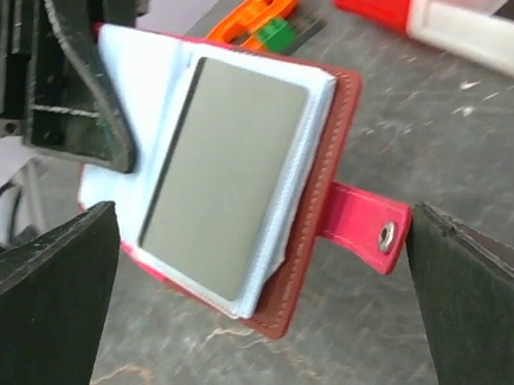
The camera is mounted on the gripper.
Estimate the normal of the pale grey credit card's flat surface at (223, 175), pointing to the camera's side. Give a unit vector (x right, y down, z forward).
[-0.53, -0.05, -0.85]
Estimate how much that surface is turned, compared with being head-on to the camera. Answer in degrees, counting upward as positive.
5
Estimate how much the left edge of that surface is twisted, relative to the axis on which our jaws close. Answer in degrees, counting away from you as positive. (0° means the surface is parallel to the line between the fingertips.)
31
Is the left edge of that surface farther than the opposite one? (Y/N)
Y
